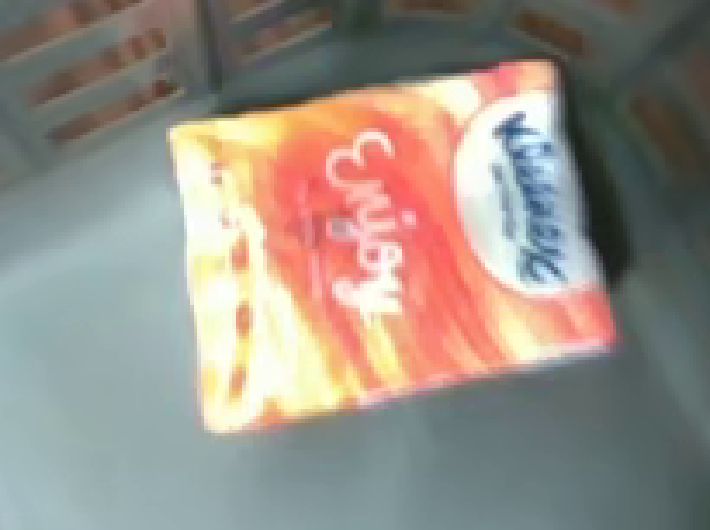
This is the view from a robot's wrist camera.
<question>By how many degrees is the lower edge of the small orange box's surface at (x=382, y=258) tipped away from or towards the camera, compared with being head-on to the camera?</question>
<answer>3° towards</answer>
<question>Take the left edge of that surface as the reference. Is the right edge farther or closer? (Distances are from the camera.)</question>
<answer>farther</answer>
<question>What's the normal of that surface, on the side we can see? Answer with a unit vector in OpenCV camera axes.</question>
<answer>x=0.12, y=-0.05, z=-0.99</answer>
